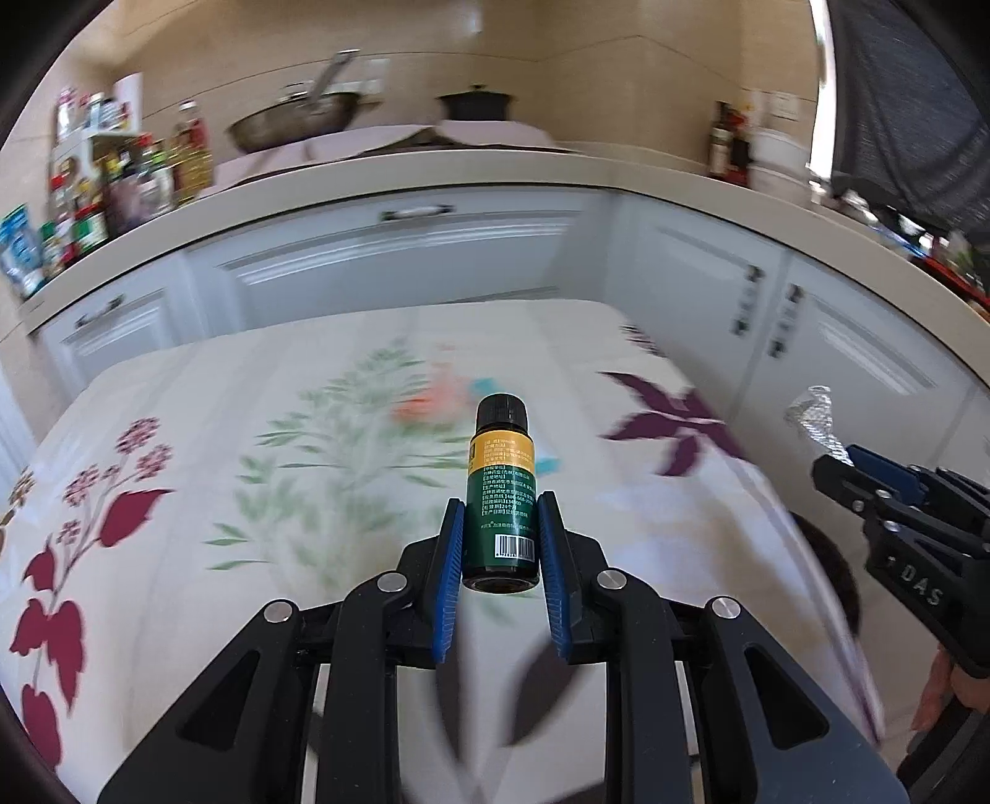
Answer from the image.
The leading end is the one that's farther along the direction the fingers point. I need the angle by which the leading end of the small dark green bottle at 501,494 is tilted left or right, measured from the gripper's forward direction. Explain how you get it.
Ends: upper 501,394; lower 500,593
Axis, lower to upper (right, down, forward): x=0.01, y=-0.72, z=0.69
Fingers: x=0.00, y=-0.23, z=0.97
Result: Right by 1°

